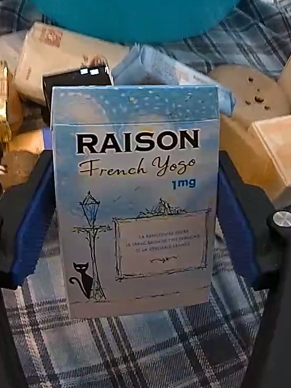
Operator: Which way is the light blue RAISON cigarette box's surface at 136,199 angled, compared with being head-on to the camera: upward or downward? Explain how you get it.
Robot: Normal (right, down, forward): (0.22, 0.23, -0.95)
Result: down
